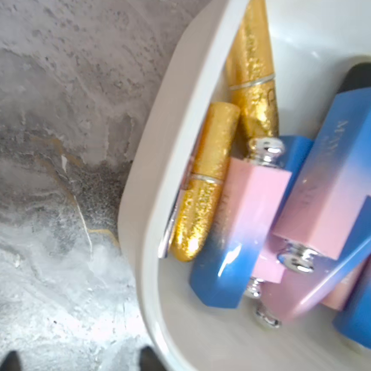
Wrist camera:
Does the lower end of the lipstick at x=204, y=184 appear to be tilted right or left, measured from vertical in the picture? left
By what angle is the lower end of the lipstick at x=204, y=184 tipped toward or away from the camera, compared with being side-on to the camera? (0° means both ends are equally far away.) 0 degrees
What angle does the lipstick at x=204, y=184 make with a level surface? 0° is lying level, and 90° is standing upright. 1 degree
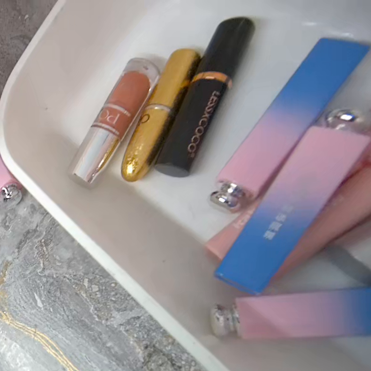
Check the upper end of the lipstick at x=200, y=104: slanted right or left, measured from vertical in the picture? right
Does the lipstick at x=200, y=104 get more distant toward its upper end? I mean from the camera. yes
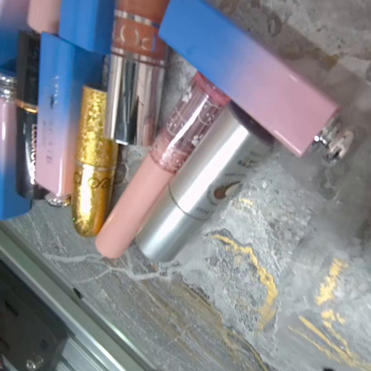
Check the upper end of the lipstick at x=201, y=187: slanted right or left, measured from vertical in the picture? right
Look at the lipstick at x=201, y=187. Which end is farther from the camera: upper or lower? the lower end
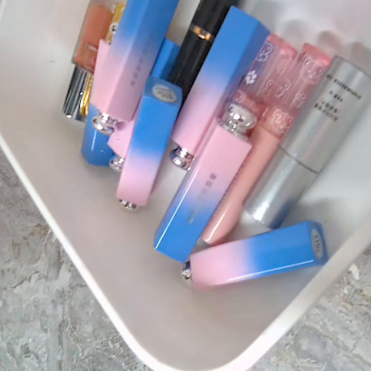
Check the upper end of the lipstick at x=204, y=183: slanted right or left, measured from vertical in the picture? right
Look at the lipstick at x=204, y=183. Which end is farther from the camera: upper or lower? the lower end
